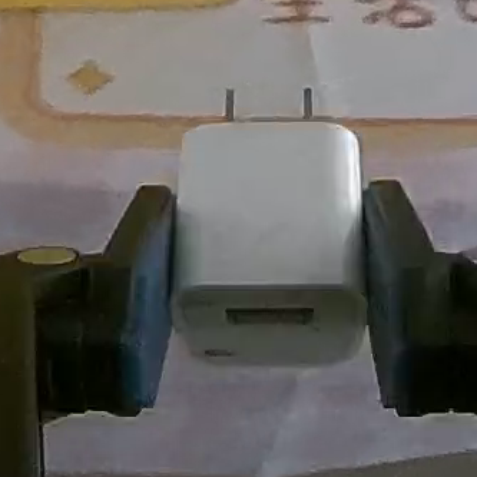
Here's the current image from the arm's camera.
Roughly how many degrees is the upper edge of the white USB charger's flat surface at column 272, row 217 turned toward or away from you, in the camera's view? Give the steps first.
Normal (right, down, forward): [-0.08, -0.56, -0.82]
Result: away by 35°
